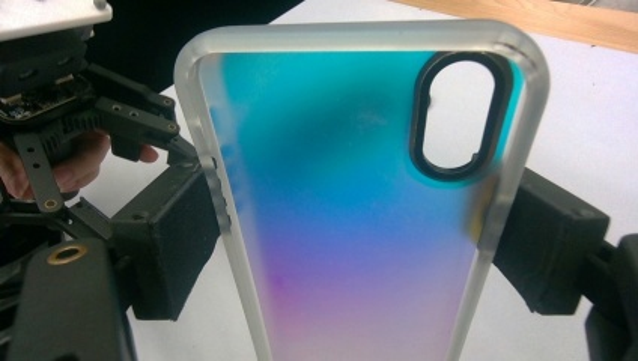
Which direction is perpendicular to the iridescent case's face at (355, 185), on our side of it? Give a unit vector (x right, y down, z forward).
(-0.11, 0.52, -0.85)
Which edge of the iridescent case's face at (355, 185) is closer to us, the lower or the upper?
the upper edge
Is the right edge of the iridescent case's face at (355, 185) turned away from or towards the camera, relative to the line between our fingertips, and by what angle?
7° towards the camera
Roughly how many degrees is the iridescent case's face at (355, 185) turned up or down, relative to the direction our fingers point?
15° down
